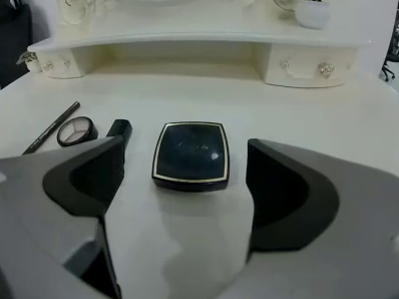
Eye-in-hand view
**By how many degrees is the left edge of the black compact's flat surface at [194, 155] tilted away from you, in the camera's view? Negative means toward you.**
2

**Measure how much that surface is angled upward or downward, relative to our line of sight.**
Up by 29°.

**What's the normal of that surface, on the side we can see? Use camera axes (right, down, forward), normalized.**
[-0.02, -0.51, -0.86]

